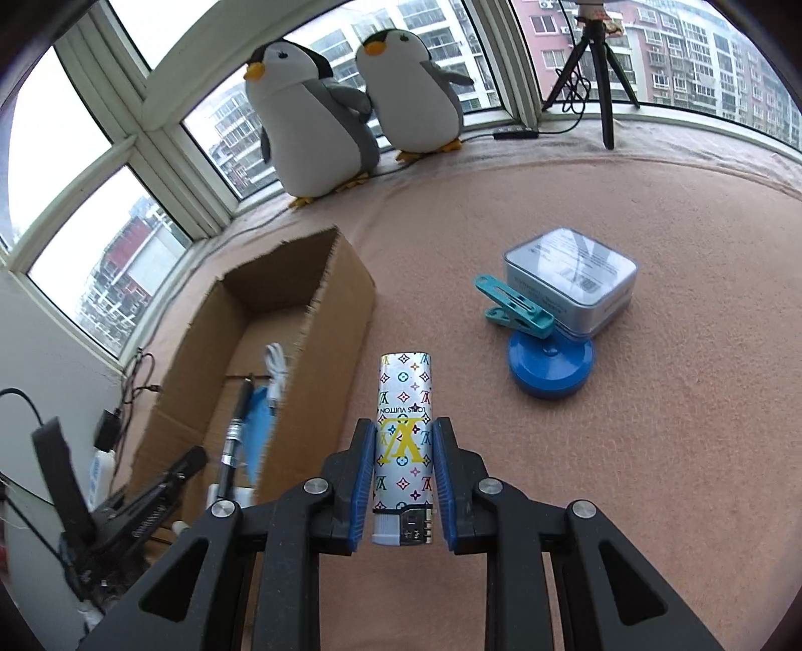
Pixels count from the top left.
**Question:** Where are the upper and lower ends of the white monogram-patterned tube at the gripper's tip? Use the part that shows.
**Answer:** x=406, y=352 and x=401, y=545

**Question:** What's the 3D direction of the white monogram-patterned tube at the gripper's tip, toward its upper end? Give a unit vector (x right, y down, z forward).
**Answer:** [0.03, -0.83, 0.56]

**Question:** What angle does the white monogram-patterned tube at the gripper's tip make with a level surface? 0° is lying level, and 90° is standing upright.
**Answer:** 5°

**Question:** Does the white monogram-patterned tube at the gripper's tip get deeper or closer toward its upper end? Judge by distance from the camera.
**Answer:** deeper

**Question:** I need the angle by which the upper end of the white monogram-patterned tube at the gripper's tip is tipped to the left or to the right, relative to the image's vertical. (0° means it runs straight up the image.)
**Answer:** to the right by 2°

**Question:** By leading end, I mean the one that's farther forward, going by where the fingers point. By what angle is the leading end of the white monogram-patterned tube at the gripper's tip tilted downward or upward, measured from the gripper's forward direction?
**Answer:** upward by 45°

